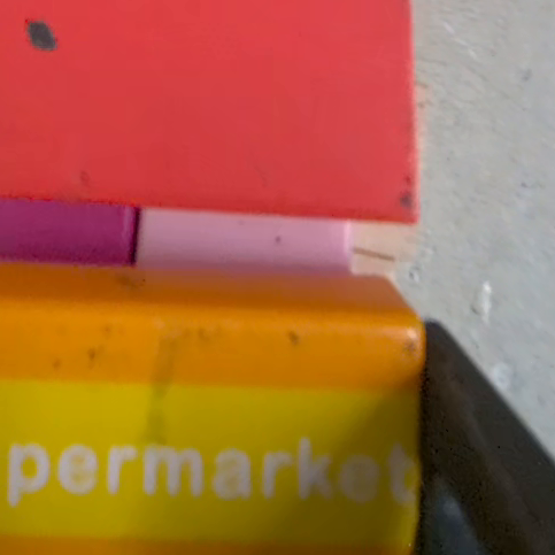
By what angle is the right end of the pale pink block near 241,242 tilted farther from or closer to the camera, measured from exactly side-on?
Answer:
5 degrees farther from the camera
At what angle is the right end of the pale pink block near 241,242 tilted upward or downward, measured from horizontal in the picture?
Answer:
3 degrees downward
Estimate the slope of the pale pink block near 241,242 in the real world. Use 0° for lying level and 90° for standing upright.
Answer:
9 degrees
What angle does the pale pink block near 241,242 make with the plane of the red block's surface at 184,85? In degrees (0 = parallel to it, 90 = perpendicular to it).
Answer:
9 degrees
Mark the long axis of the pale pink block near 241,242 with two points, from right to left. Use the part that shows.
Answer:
350,248 and 136,235
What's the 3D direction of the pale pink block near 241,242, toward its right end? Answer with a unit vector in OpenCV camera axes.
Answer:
[0.99, 0.03, 0.13]
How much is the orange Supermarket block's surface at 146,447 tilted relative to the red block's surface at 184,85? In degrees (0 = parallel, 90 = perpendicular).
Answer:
11 degrees
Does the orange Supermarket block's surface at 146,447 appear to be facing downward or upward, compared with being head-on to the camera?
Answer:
downward
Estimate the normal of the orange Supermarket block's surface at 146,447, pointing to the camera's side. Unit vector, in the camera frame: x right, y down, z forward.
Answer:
[0.14, 0.27, -0.95]
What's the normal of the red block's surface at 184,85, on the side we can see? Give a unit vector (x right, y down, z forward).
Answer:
[-0.03, 0.19, -0.98]
